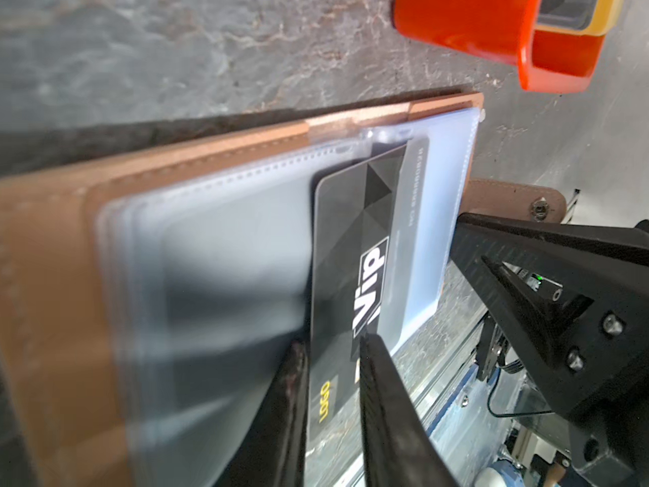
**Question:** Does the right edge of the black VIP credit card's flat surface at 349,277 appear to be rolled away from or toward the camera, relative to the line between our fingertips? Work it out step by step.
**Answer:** Normal (right, down, forward): x=0.71, y=0.39, z=-0.58
Line between the fingertips: x=1.00, y=0.00, z=-0.02
Result: Away from the camera

